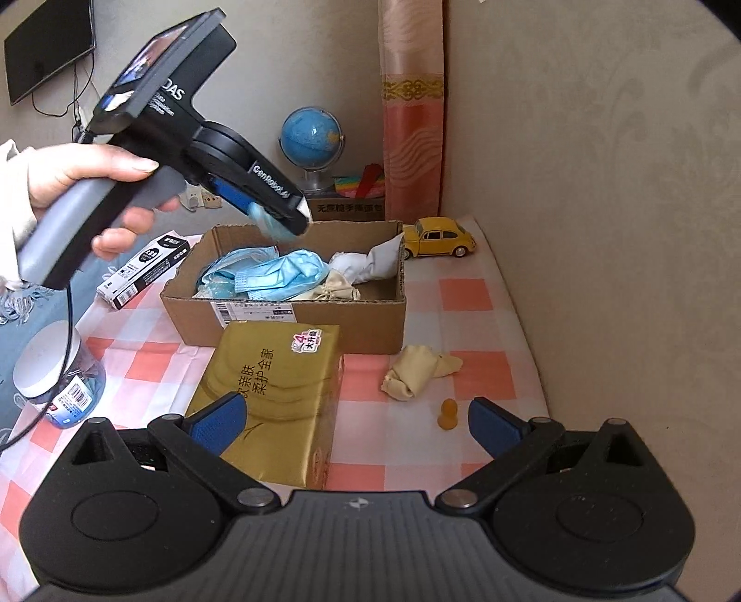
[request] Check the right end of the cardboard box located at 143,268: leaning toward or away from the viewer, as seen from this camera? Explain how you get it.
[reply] Ends: right 184,236; left 103,303
Axis, left to right (right, down, forward): (0.41, -0.61, 0.68)
Result: Away.
